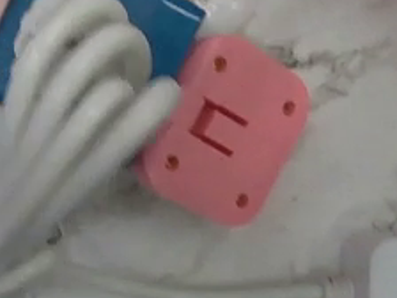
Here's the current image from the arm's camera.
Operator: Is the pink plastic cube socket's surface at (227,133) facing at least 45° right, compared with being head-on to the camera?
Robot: no
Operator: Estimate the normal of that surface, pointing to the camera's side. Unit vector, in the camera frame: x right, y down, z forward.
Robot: x=0.48, y=0.12, z=-0.87
